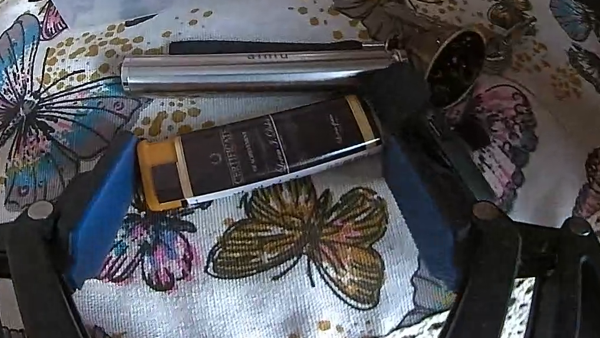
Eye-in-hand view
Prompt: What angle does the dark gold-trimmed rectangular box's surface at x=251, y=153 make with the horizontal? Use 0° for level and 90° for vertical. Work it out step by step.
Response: Normal (right, down, forward): x=0.13, y=-0.23, z=-0.96
Up: x=0.10, y=-0.31, z=-0.95
Result: 5°

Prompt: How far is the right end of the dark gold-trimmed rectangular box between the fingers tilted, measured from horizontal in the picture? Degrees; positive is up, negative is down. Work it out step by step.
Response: Ends: right x=375, y=117; left x=140, y=179
Result: 15

